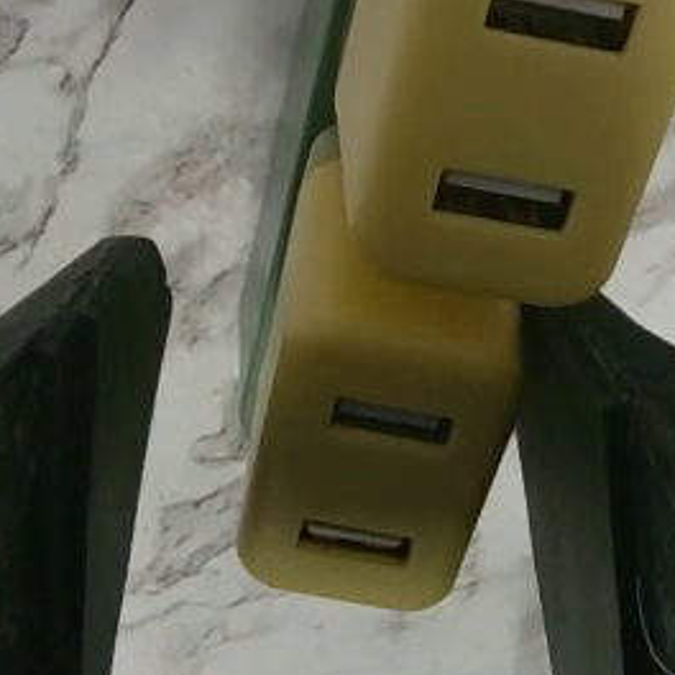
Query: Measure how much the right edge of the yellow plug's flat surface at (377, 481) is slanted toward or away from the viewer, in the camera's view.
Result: 3° toward the viewer
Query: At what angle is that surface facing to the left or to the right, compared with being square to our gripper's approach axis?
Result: 3° to the left
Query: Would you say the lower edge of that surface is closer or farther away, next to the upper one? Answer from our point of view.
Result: Farther away
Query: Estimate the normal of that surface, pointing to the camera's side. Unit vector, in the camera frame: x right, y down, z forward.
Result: (-0.07, 0.62, -0.78)
